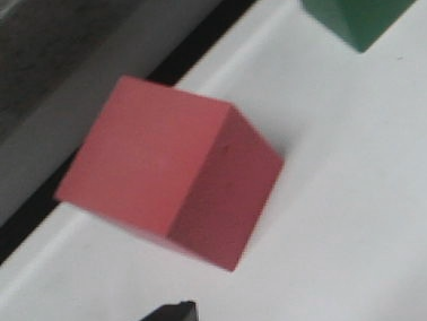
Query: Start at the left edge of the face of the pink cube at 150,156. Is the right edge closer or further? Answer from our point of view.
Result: closer
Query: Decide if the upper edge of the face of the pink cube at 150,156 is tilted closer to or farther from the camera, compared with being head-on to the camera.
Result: farther
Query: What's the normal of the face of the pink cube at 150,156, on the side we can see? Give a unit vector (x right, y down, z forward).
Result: [-0.46, -0.39, -0.80]
